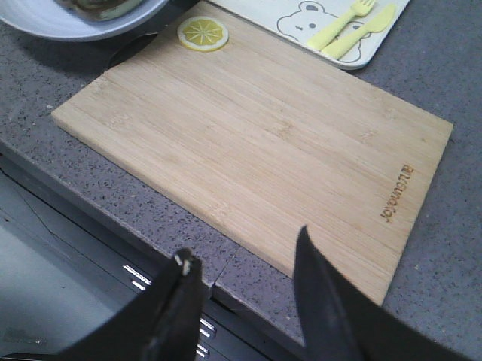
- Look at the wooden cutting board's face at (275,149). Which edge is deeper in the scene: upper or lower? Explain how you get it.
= Normal (right, down, forward): [0.11, -0.52, -0.85]
Result: upper
